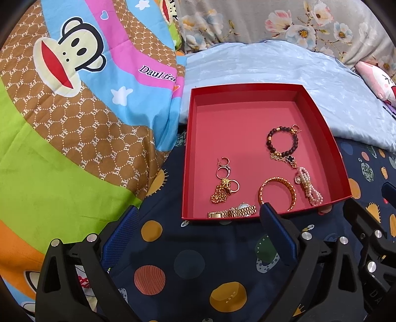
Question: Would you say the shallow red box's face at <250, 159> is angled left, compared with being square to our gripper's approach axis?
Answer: Yes.

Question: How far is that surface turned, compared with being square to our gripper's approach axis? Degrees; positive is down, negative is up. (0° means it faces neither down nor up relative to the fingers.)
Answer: -44

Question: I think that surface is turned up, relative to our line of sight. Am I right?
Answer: Yes.

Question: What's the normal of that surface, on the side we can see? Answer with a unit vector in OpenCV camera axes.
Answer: (-0.19, -0.47, -0.86)

